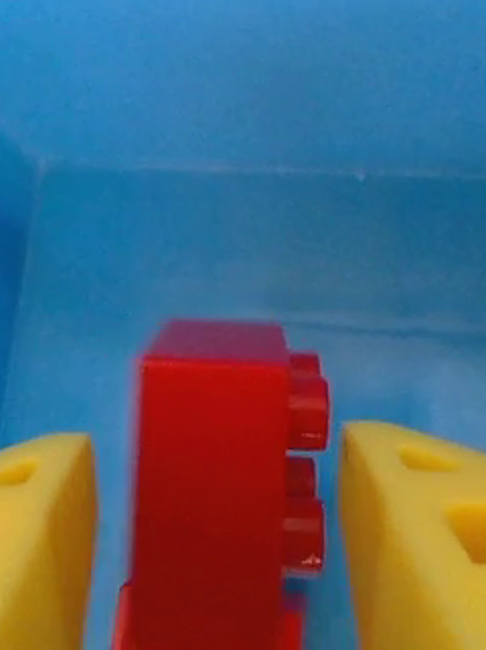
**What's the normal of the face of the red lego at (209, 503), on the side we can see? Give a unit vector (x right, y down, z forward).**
(-0.02, 0.20, -0.98)

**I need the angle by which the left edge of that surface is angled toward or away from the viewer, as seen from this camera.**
Away by 4°.

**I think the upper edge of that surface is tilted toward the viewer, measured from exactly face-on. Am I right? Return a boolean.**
True

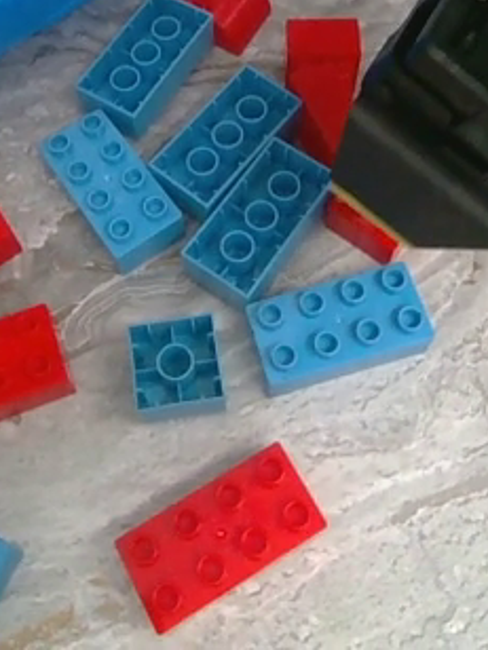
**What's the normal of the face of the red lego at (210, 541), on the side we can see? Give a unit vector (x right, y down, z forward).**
(-0.01, -0.31, -0.95)

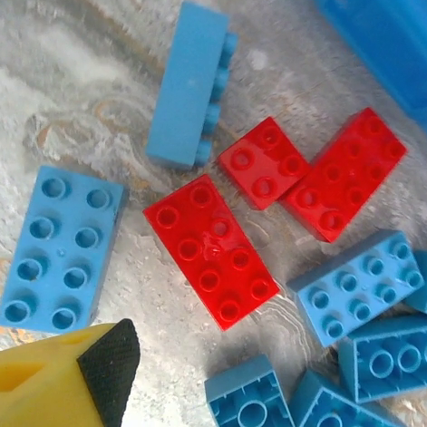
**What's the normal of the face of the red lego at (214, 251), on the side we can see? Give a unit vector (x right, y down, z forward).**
(0.12, 0.02, -0.99)

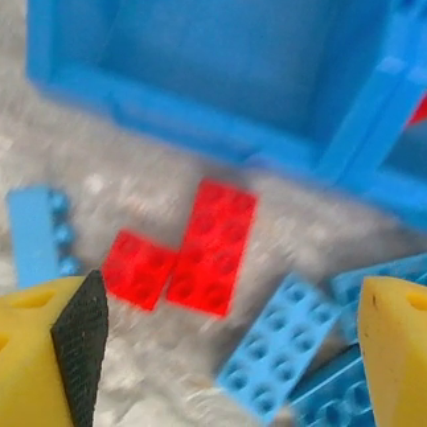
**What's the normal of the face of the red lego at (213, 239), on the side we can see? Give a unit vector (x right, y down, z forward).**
(0.11, -0.11, -0.99)

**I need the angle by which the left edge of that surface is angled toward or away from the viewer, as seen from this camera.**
Toward by 6°.

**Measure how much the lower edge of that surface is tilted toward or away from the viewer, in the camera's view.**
Toward by 4°.

